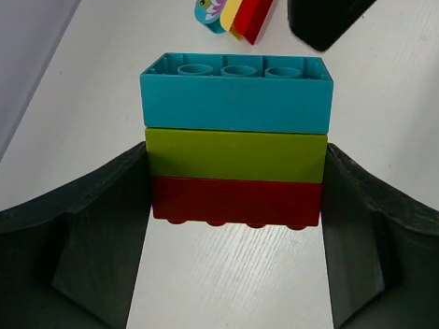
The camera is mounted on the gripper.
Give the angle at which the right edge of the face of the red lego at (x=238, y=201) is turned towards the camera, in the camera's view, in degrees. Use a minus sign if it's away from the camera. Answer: 6
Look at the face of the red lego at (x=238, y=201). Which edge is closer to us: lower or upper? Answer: Upper.
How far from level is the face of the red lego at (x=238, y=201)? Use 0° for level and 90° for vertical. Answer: 37 degrees.
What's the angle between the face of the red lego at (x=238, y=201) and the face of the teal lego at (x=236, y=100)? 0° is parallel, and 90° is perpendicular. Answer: 0 degrees.
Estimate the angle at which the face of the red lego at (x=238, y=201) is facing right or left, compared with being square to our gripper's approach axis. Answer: Left by 4 degrees.
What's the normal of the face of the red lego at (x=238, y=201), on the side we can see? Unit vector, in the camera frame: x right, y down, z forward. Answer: x=-0.14, y=0.48, z=-0.86
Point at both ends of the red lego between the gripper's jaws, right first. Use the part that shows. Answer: (x=321, y=206) and (x=149, y=199)
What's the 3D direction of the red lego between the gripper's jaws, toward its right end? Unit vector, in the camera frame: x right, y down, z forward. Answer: x=0.99, y=0.04, z=-0.14
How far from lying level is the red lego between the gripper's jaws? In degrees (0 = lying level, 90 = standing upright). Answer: 19 degrees.
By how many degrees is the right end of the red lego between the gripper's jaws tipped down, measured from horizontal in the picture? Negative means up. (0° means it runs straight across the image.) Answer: 2
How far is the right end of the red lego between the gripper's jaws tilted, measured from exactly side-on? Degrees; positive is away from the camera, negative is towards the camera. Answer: -5
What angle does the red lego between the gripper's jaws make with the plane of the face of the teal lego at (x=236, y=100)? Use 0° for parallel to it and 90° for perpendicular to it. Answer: 0 degrees.
